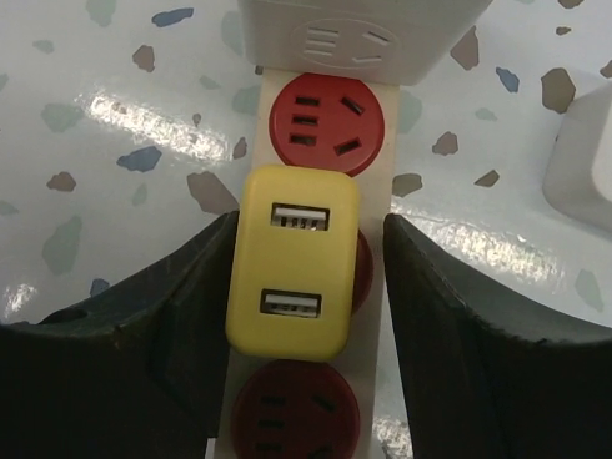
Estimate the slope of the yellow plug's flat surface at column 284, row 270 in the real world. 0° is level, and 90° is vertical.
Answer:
5°
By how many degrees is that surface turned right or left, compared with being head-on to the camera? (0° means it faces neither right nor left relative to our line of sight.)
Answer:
left by 4°
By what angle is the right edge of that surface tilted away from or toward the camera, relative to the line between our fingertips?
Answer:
0°
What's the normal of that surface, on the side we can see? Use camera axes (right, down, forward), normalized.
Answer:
[-0.03, 0.01, -1.00]
